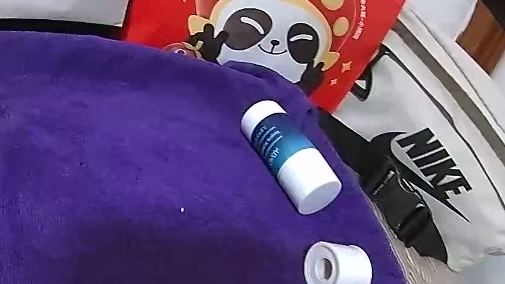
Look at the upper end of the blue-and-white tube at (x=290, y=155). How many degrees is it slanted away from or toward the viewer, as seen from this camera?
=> Away from the viewer by 27 degrees.
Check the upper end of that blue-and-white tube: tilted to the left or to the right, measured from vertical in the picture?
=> To the left.
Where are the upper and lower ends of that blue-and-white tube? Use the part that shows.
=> (x=251, y=105) and (x=324, y=208)
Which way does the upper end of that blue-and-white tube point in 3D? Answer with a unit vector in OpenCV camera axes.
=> [-0.50, -0.70, 0.52]
